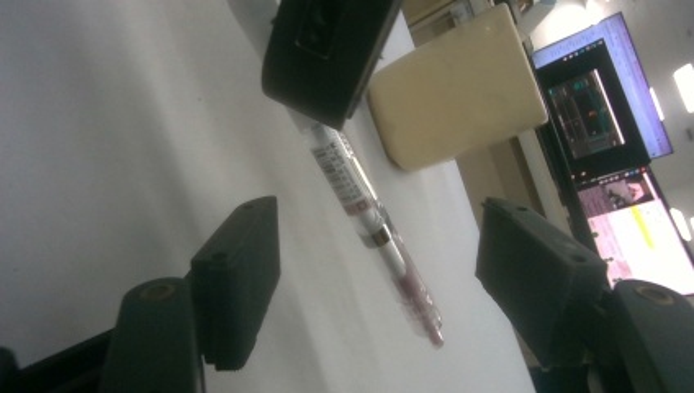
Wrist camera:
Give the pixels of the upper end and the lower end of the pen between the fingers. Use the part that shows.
column 314, row 123 and column 443, row 344
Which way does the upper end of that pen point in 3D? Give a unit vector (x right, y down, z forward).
(-0.47, -0.78, -0.42)
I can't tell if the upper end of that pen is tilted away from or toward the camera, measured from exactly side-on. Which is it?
toward
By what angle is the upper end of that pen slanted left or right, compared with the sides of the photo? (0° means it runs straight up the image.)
30° left
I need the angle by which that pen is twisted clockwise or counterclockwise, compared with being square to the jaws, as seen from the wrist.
29° counterclockwise
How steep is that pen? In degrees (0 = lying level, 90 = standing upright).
3°
